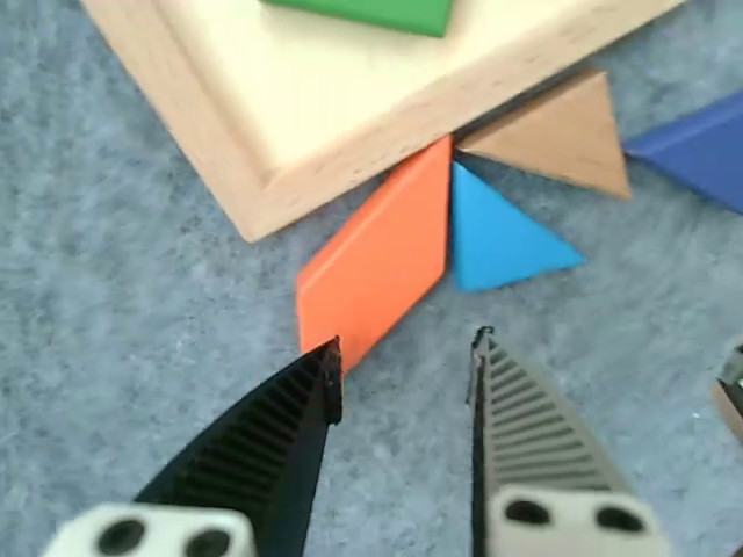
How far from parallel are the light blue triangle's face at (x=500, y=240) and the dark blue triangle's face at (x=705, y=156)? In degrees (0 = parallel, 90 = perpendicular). 2 degrees
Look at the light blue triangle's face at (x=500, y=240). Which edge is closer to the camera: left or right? left
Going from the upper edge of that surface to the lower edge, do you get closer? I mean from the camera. no
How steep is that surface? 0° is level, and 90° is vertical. 2 degrees
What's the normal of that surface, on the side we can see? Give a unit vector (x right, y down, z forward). [0.21, 0.44, -0.87]
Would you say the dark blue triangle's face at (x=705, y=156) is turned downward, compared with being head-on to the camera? yes
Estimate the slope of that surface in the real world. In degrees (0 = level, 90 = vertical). 2 degrees
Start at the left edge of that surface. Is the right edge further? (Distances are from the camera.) yes
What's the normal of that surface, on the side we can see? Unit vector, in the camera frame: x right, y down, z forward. [0.23, 0.42, -0.88]
